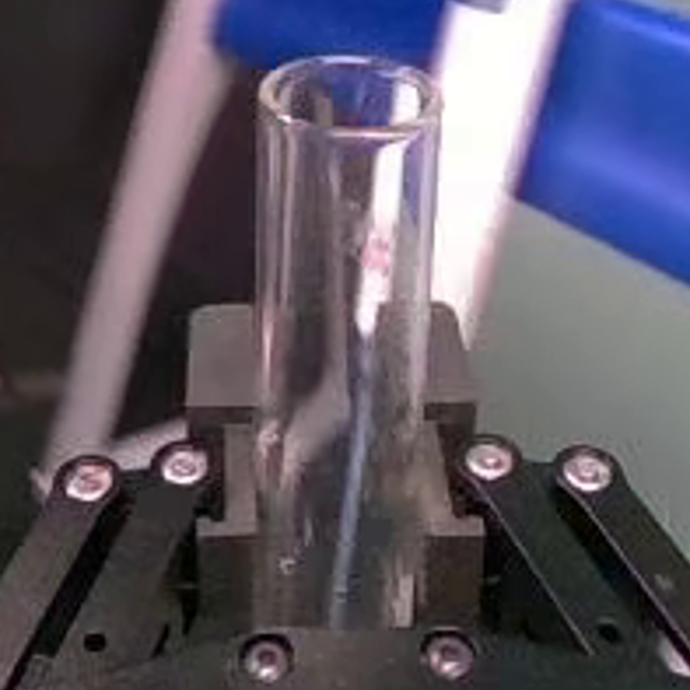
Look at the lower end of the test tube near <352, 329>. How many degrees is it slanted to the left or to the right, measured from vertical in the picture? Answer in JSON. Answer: {"direction": "left", "degrees": 5}
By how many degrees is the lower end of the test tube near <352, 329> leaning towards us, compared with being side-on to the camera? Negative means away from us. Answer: -24
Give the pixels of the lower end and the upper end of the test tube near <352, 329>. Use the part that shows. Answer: <324, 630> and <378, 58>
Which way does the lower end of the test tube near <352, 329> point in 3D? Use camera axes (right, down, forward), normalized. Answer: (-0.10, 0.91, 0.40)
